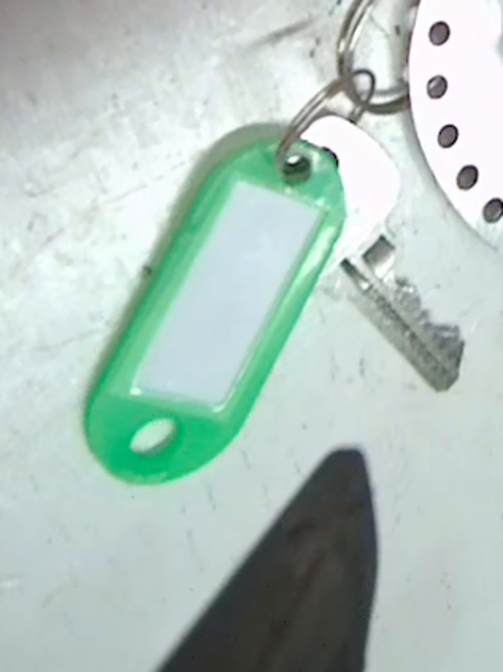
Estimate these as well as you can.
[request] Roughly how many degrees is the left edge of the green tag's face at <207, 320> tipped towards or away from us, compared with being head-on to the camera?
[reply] towards us by 16°
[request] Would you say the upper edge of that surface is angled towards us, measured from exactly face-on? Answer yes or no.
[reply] yes
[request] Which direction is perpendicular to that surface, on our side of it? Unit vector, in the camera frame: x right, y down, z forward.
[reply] x=0.28, y=0.45, z=-0.85
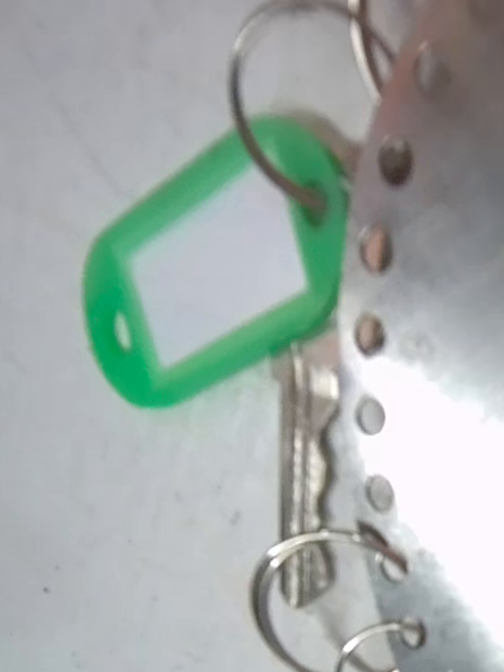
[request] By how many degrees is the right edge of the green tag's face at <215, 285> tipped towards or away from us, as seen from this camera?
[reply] towards us by 48°
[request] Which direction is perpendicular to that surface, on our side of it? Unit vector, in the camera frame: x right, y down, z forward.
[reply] x=-0.71, y=-0.07, z=-0.70
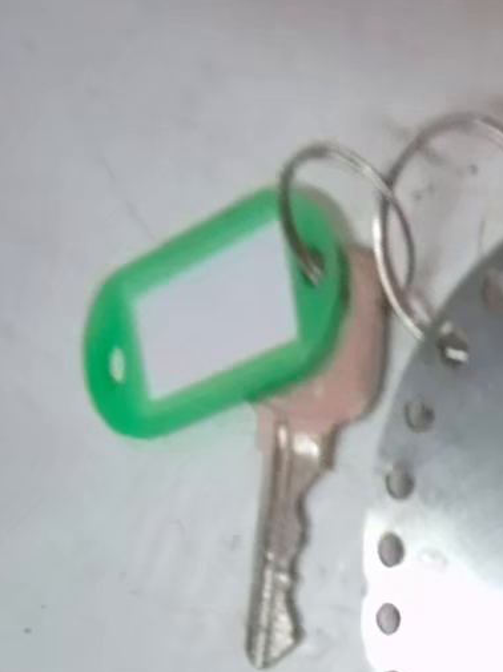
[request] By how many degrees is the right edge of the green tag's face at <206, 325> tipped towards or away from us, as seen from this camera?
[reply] towards us by 47°
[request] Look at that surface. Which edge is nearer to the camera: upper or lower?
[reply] the lower edge
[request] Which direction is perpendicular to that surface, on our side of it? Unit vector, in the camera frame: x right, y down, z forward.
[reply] x=-0.69, y=-0.20, z=-0.69
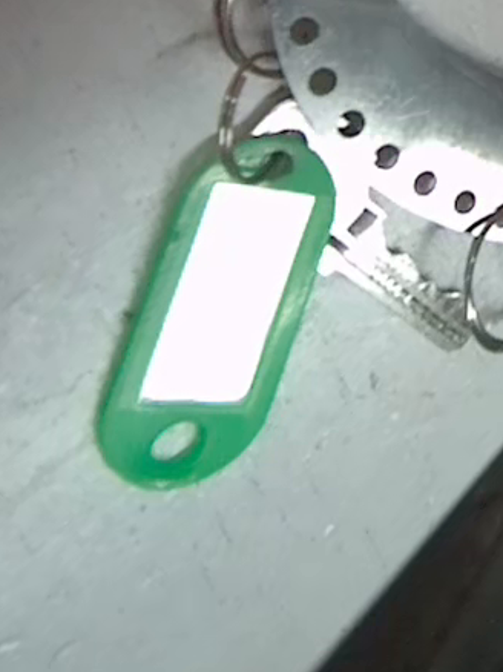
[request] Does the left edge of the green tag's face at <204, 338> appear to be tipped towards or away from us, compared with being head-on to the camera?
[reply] towards us
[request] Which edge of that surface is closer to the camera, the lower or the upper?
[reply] the upper edge
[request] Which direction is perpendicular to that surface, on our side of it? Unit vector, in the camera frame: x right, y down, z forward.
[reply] x=0.23, y=0.33, z=-0.92
